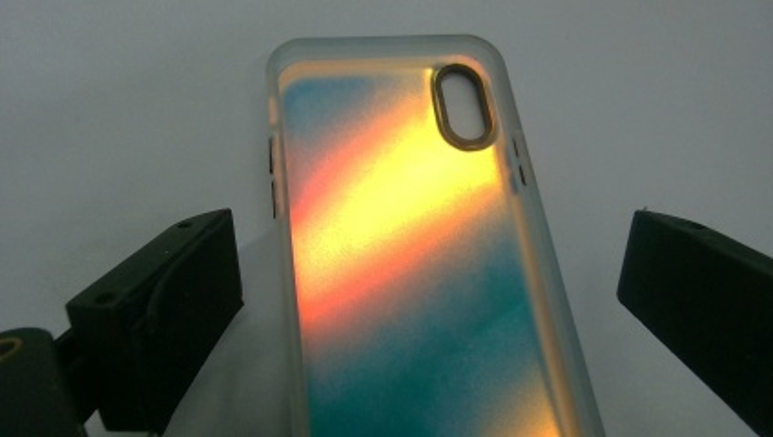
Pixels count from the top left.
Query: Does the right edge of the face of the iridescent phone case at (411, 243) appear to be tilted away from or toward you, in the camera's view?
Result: Away
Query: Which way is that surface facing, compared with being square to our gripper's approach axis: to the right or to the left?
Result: Right
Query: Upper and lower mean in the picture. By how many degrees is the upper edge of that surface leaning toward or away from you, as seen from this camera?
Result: Away by 15°
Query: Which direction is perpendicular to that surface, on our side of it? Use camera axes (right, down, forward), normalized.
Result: x=0.14, y=-0.32, z=-0.94
